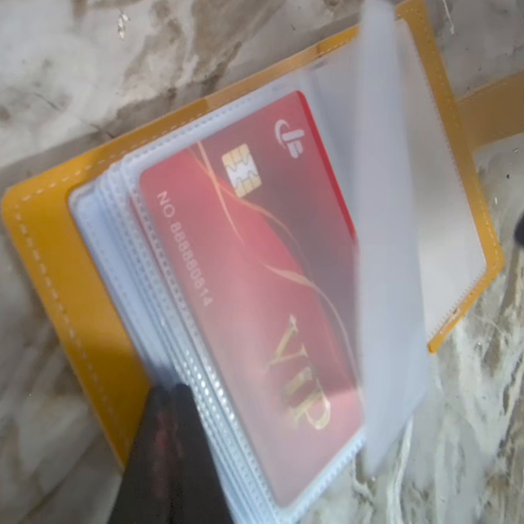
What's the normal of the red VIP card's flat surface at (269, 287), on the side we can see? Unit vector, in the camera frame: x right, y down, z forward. (0.60, 0.09, -0.79)
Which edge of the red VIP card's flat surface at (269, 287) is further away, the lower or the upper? Lower
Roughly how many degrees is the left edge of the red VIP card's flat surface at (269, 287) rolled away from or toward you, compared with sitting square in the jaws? Toward by 24 degrees
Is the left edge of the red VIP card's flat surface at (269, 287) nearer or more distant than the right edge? Nearer
